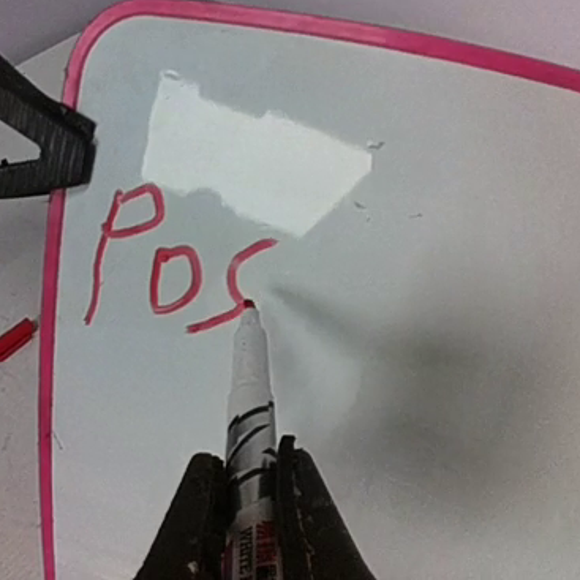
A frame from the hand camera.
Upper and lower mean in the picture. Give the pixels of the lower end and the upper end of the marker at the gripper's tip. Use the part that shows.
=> column 250, row 579 and column 251, row 301
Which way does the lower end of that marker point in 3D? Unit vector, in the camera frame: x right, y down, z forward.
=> (0.06, 0.49, -0.87)
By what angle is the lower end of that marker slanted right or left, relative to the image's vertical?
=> 0°
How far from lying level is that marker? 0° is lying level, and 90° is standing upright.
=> 24°
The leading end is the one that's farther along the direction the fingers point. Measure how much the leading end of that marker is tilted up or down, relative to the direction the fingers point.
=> 6° down
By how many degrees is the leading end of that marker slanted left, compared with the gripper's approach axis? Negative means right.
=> 0
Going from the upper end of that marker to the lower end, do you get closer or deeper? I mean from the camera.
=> closer
